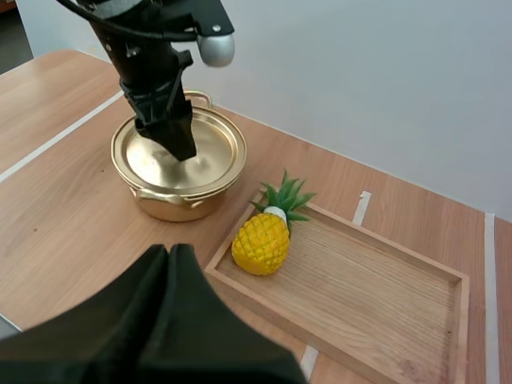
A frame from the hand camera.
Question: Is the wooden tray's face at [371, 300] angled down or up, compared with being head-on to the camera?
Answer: Up

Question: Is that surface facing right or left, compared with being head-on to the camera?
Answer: Right

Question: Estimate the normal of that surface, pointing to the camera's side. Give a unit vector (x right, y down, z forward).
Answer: [0.16, -0.66, -0.73]

